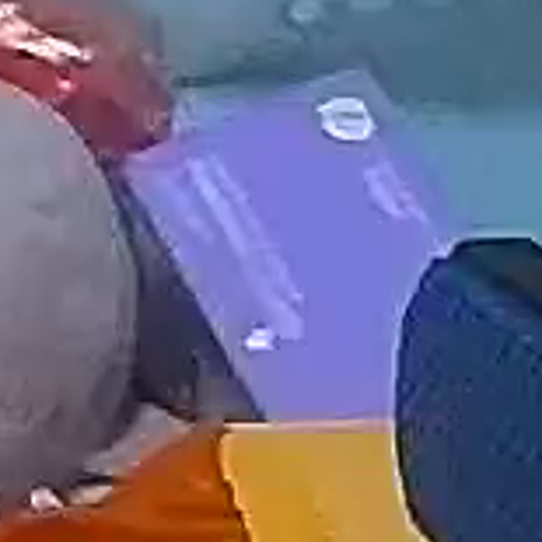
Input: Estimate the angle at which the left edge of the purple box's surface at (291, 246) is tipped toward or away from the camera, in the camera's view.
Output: 6° toward.
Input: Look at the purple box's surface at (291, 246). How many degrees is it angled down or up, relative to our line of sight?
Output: 33° up.
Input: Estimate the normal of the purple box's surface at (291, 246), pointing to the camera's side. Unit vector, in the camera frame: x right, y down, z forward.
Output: [0.08, -0.54, -0.84]
